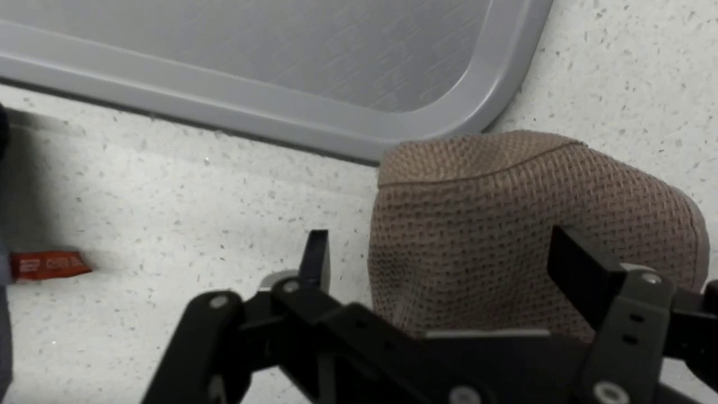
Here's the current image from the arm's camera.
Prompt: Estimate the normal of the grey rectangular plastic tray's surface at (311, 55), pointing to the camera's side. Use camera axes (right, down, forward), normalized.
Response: [0.03, 0.35, -0.94]

